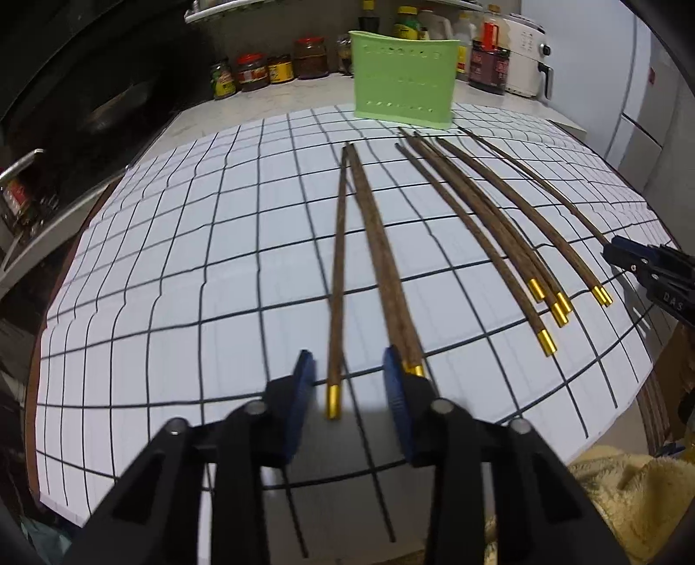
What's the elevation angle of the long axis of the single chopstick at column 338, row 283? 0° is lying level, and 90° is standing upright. 0 deg
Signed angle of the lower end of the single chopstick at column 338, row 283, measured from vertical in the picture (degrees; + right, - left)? -2
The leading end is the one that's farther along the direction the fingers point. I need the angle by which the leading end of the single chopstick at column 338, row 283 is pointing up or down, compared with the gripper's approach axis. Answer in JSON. {"direction": "up", "degrees": 41}
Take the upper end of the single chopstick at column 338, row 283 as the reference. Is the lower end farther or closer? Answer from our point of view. closer
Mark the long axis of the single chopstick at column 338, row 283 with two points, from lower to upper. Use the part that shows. column 333, row 420 and column 344, row 146
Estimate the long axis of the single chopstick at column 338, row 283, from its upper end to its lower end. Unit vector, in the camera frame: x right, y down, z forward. (-0.01, 0.80, -0.59)
